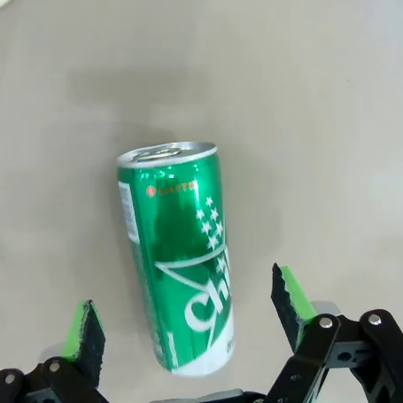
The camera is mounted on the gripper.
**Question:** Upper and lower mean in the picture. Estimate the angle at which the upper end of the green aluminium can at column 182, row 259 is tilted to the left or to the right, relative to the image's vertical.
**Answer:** 11° left

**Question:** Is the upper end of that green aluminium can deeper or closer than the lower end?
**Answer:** closer

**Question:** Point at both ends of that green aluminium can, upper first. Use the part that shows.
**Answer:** column 160, row 144 and column 204, row 375

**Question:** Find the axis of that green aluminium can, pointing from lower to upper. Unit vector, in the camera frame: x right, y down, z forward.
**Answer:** x=-0.15, y=-0.94, z=-0.31

